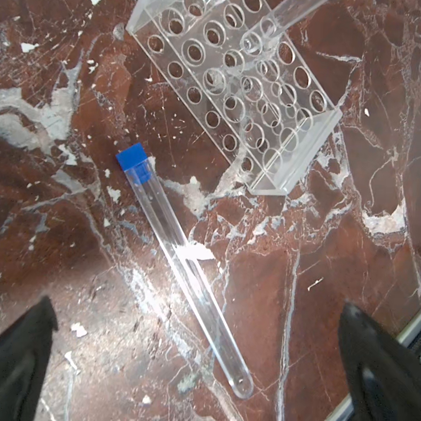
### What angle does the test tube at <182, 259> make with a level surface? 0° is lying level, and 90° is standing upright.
2 deg

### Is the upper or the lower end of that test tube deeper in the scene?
lower

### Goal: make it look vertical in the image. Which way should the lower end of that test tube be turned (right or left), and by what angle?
turn it 26 deg left

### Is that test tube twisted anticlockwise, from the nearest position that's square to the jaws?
yes

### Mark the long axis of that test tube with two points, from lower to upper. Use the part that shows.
<248, 397> and <128, 147>

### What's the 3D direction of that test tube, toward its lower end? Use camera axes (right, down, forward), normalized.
(0.42, 0.85, 0.31)

